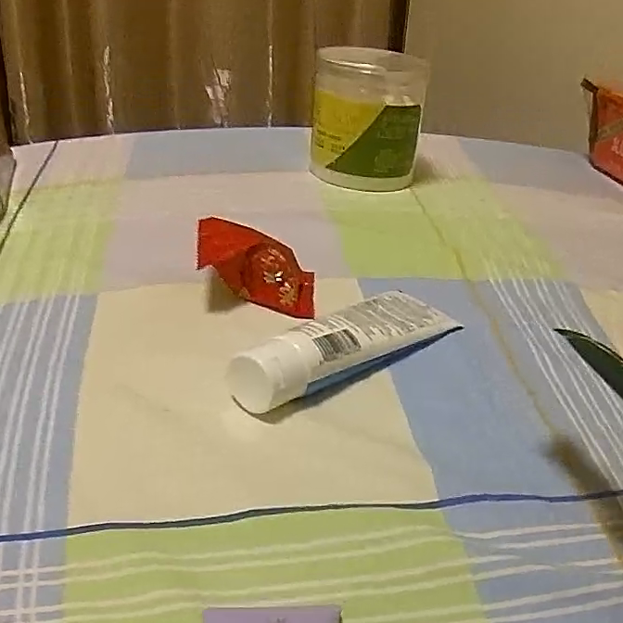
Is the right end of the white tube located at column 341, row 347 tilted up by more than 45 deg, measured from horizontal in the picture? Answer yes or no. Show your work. Ends: right column 453, row 303; left column 230, row 393
Result: No
